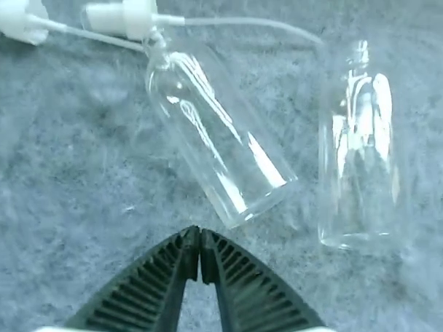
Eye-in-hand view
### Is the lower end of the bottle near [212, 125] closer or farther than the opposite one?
Closer.

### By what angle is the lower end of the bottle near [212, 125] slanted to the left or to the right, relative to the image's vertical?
Right by 32 degrees.

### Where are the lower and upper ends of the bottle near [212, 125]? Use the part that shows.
[265, 211] and [154, 30]

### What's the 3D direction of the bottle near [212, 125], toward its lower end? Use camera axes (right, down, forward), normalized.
(0.50, 0.83, -0.23)

